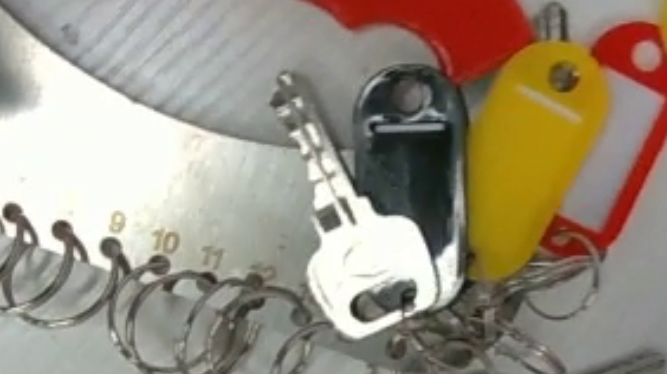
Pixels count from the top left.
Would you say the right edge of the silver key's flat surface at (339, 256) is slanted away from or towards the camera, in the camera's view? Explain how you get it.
Normal (right, down, forward): x=-0.24, y=-0.02, z=-0.97
Result: towards the camera
